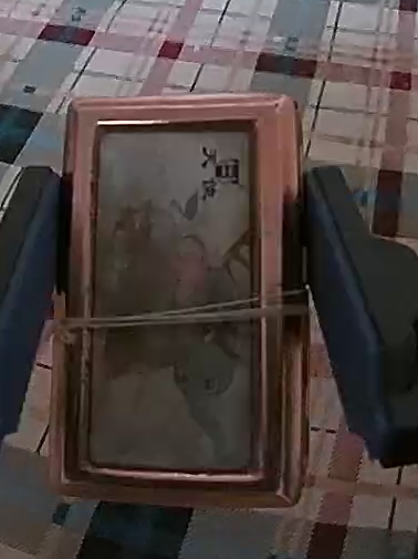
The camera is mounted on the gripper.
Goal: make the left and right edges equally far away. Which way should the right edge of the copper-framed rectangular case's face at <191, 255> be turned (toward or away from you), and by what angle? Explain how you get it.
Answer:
Normal (right, down, forward): (-0.10, -0.19, -0.98)
Result: Turn it away from me by 7°.
